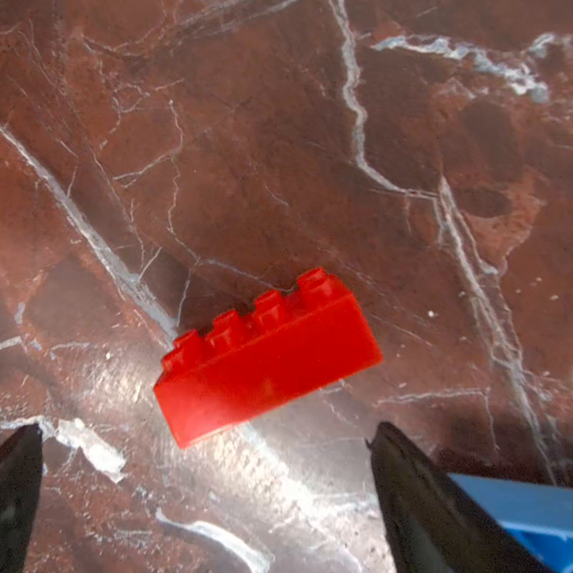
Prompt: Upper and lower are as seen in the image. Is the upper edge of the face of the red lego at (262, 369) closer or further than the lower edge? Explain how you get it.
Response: Normal (right, down, forward): x=0.05, y=0.19, z=-0.98
Result: closer

